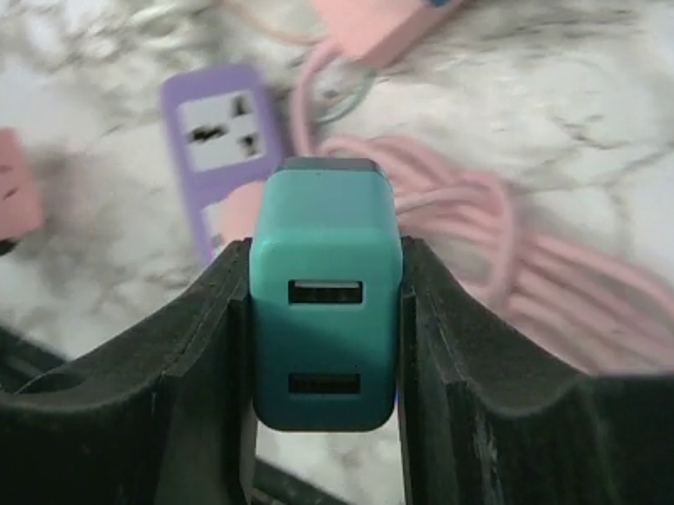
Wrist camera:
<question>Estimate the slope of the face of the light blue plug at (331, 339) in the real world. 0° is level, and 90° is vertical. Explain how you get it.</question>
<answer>Normal (right, down, forward): (-0.01, 0.38, -0.93)
Up: (-0.48, 0.05, -0.87)
Result: 34°</answer>
